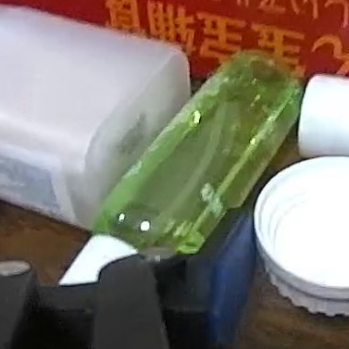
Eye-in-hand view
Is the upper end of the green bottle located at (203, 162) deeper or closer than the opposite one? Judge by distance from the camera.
Deeper.
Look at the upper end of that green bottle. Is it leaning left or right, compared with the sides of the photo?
Right.
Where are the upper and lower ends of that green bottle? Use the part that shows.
(283, 63) and (125, 260)
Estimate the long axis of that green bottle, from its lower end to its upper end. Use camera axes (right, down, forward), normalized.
x=0.53, y=-0.64, z=0.56
